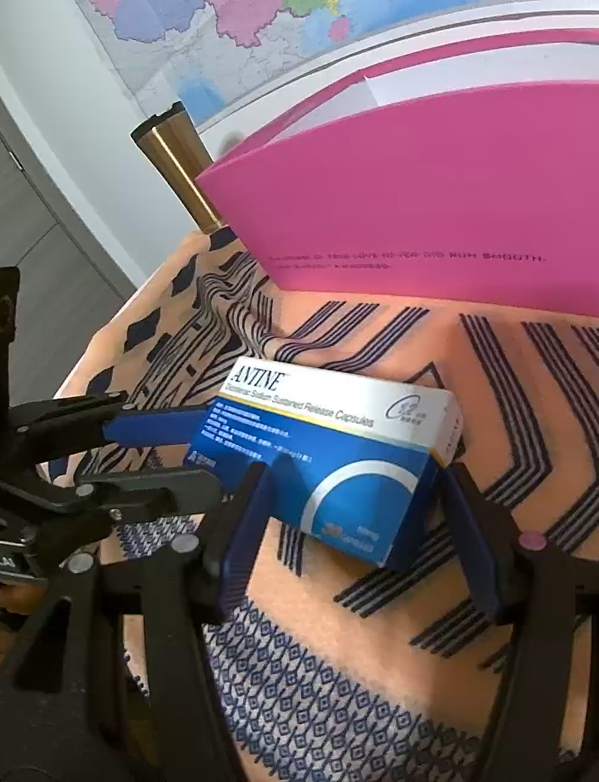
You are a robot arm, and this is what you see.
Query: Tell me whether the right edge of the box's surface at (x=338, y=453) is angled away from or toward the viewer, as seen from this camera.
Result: toward
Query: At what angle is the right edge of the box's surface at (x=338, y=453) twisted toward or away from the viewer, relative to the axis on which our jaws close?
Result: toward by 26°
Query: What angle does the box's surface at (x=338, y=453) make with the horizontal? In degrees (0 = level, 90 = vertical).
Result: 10°
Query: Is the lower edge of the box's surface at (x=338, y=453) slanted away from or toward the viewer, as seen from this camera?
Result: toward
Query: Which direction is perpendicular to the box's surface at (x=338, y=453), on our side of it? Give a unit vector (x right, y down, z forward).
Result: x=-0.54, y=-0.43, z=-0.72
